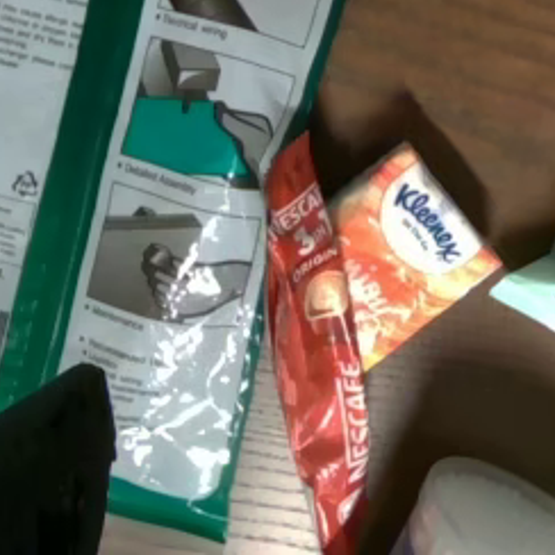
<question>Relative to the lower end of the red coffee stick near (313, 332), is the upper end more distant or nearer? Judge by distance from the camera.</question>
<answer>Nearer.</answer>
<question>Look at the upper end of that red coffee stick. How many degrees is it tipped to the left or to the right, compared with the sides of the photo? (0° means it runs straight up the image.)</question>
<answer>Left by 7°.</answer>
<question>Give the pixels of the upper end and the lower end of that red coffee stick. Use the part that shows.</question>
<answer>(288, 137) and (342, 552)</answer>
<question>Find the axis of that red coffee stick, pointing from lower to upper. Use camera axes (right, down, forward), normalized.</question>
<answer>x=-0.14, y=-0.87, z=-0.47</answer>
